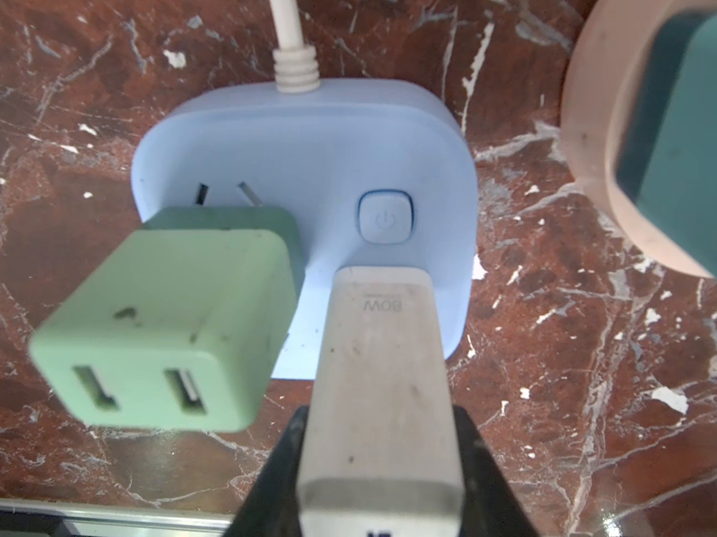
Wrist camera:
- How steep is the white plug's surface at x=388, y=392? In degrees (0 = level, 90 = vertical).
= 89 deg.
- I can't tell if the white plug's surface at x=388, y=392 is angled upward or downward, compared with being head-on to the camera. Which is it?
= Upward.
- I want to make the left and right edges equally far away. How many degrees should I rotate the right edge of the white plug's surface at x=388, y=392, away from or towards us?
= Turn it towards us by 5 deg.
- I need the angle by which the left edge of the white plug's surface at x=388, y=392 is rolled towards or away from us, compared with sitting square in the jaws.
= Towards us by 3 deg.
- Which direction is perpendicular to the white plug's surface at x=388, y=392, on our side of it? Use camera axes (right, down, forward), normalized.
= x=0.03, y=-0.77, z=-0.64
